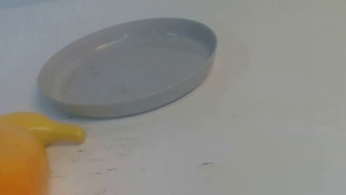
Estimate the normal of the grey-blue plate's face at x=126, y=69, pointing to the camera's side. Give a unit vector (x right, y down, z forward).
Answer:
(-0.19, -0.84, -0.50)
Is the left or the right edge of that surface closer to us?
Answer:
right
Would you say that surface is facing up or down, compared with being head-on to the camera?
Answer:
up
